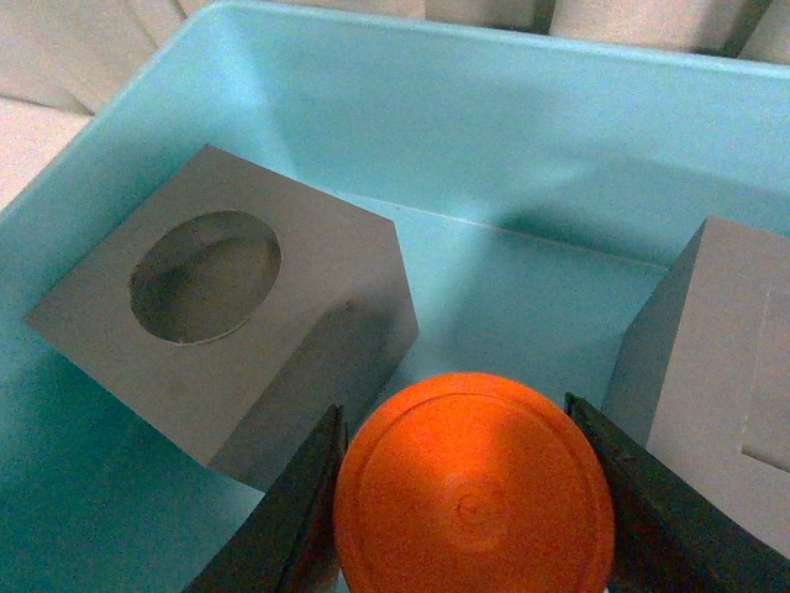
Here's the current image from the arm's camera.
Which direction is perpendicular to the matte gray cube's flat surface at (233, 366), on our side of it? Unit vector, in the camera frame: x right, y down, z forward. (-0.12, -0.50, -0.86)
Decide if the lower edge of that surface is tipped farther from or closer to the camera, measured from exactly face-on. closer to the camera
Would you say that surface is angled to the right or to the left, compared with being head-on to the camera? to the left
